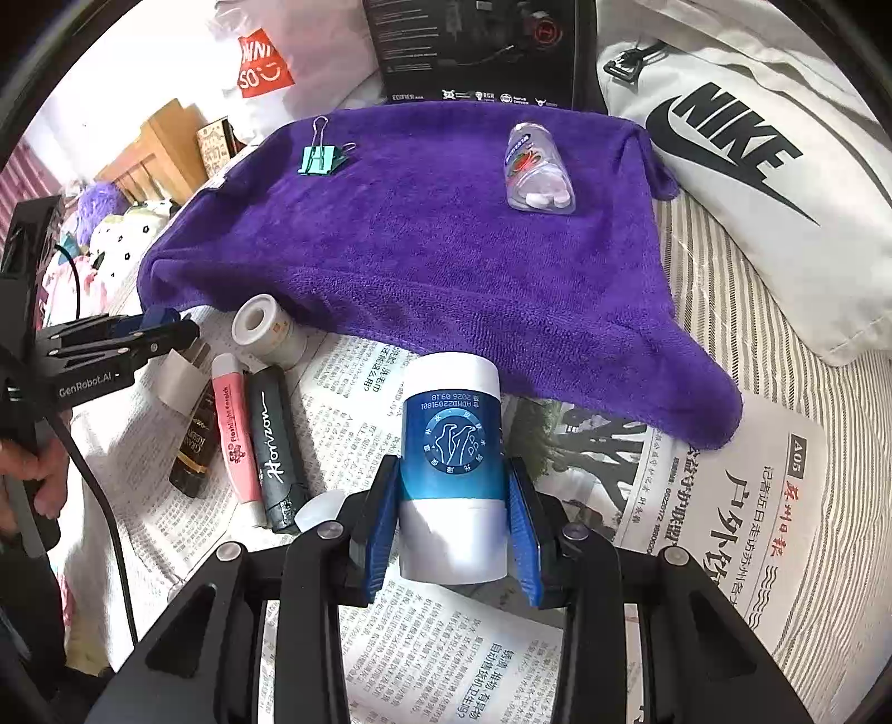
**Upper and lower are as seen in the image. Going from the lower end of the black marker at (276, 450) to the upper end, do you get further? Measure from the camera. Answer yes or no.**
yes

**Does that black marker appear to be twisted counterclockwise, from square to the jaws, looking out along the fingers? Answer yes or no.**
yes

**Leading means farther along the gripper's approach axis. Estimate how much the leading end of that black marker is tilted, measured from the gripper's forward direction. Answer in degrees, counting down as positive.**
-48

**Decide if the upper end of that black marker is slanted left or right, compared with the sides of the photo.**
left

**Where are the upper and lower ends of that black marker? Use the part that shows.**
(266, 366) and (294, 534)

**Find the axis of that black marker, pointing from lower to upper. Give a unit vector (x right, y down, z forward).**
x=-0.34, y=-0.81, z=0.48

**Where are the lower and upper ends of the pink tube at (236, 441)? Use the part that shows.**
(257, 527) and (225, 353)

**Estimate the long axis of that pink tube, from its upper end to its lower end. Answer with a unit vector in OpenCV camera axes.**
x=0.36, y=0.86, z=-0.37

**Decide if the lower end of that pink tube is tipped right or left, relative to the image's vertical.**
right

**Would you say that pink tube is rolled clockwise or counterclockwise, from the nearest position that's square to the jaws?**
counterclockwise

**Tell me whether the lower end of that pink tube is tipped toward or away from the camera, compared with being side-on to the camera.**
toward the camera

